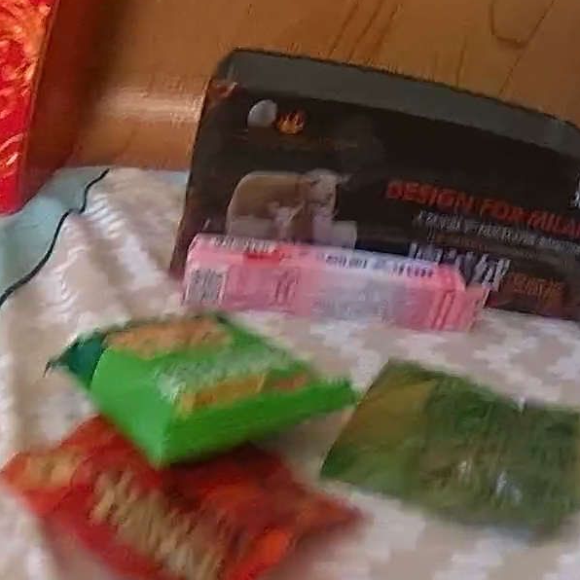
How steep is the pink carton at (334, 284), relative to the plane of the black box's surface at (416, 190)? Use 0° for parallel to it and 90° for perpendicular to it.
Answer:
3 degrees.
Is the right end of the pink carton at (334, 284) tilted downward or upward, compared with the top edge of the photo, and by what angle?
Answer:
6 degrees down.
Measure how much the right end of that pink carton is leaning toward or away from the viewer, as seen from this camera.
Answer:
7 degrees away.
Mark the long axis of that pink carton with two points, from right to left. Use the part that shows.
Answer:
(485, 304) and (184, 273)
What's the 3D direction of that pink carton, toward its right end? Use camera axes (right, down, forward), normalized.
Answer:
x=0.99, y=0.13, z=0.06
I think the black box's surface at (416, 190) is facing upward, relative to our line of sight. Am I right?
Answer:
No.
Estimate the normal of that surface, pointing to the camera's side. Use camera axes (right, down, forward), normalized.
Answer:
x=0.07, y=0.40, z=-0.91
